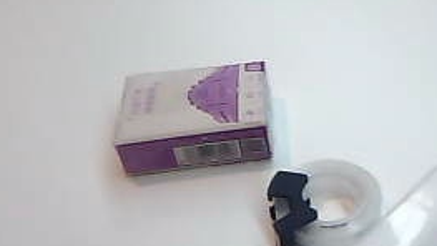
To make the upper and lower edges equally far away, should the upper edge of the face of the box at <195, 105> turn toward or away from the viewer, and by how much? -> turn it 49° toward the viewer
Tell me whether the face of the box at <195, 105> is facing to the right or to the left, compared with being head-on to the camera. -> to the left
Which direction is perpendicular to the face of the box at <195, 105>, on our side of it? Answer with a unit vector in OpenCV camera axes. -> x=-0.19, y=-0.72, z=-0.67
